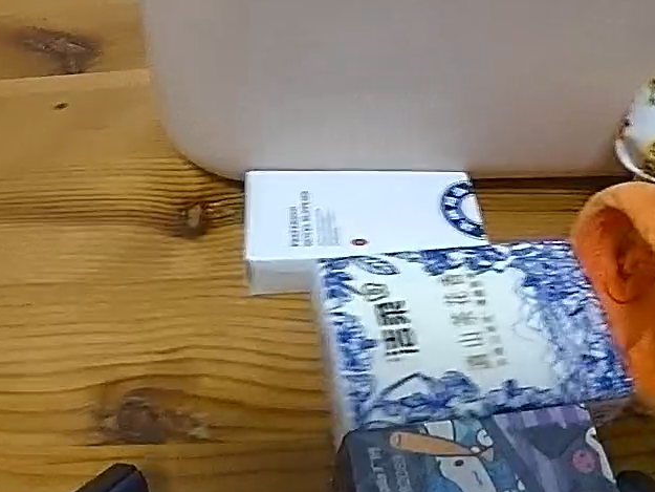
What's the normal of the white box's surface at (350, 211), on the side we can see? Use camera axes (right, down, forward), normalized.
[0.05, -0.66, -0.75]
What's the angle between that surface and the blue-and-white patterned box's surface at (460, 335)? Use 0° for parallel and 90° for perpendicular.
2 degrees
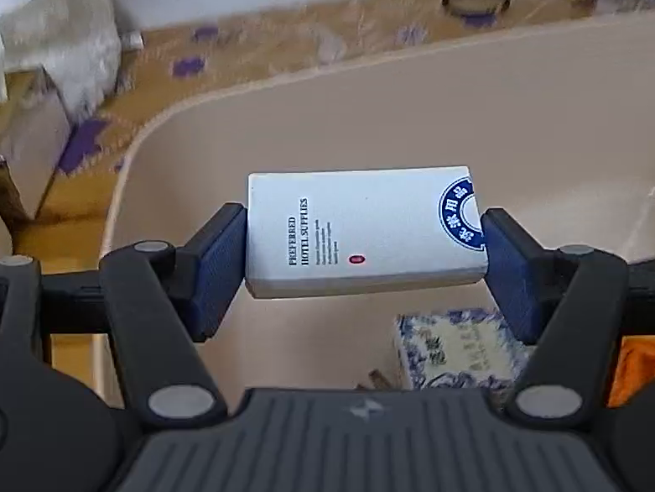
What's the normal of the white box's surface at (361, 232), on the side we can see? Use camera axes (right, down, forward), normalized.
[-0.01, -0.46, -0.89]
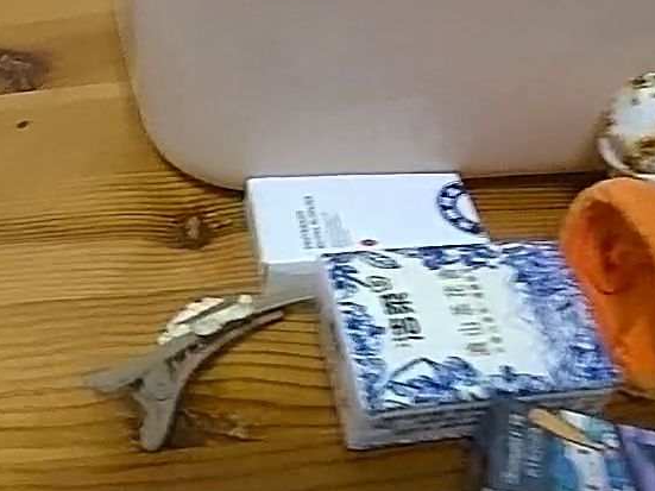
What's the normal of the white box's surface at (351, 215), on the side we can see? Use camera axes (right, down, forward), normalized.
[0.12, -0.68, -0.73]
